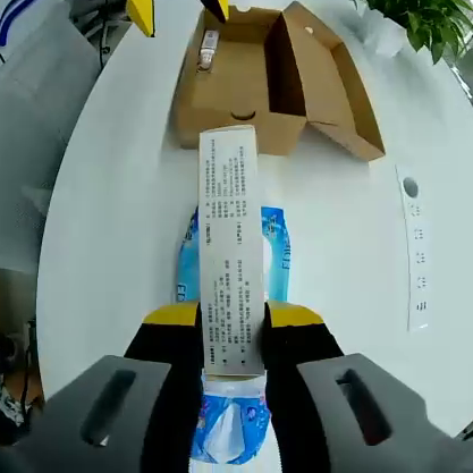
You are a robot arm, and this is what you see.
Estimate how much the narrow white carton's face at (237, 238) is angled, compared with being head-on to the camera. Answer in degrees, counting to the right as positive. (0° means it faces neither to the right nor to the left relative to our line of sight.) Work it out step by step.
Normal (right, down, forward): (-0.05, -0.13, -0.99)
Result: -2

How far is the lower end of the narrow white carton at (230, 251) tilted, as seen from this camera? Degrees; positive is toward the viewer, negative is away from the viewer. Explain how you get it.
Ends: lower (233, 375); upper (228, 126)
Axis, upper to lower (right, down, forward): (0.02, 0.99, -0.13)
Result: 5

